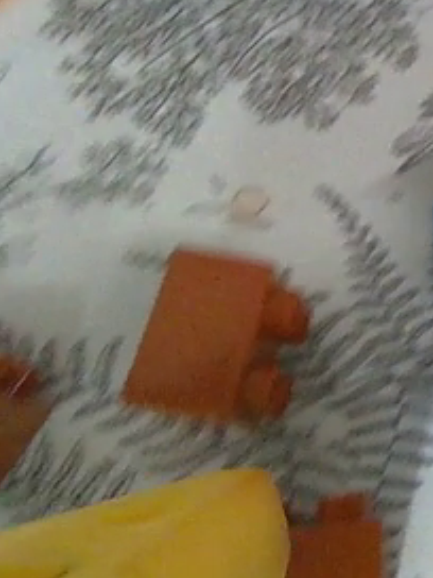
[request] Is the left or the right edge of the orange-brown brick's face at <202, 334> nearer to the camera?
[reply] Right
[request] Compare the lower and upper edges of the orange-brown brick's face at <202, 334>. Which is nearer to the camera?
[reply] Lower
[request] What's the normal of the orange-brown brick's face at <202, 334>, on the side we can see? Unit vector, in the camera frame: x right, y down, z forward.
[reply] [-0.21, -0.25, -0.95]
